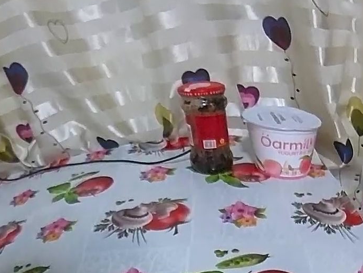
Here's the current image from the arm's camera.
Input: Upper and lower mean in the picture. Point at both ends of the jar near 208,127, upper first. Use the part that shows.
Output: 202,81 and 213,173
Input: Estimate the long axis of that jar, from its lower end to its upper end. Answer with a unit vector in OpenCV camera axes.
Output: x=-0.13, y=-0.93, z=-0.35
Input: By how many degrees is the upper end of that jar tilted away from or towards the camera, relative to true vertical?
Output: 1 deg towards
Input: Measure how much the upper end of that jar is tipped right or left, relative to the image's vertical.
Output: 7 deg left
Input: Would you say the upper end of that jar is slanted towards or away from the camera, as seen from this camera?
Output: towards
